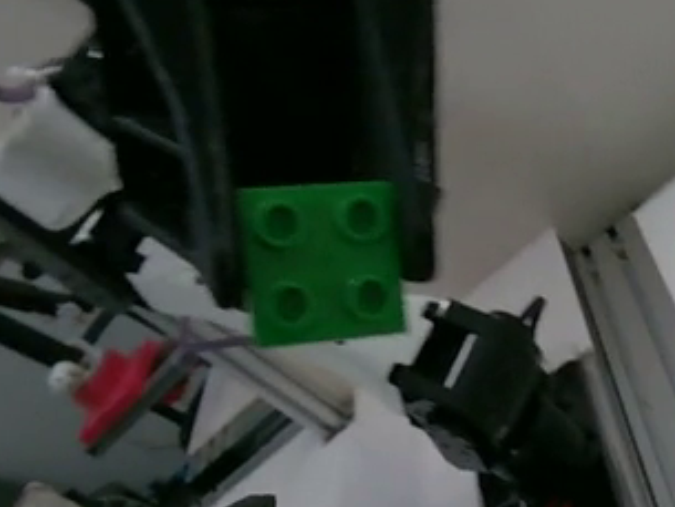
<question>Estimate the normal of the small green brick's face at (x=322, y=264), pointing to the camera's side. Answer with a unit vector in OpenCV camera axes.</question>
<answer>[0.05, 0.02, -1.00]</answer>
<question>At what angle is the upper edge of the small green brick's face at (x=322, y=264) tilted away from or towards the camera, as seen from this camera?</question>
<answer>2 degrees towards the camera</answer>
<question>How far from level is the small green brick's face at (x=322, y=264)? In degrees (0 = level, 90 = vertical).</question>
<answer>76 degrees</answer>
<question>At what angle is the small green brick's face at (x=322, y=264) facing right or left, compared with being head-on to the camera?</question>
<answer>2 degrees right</answer>
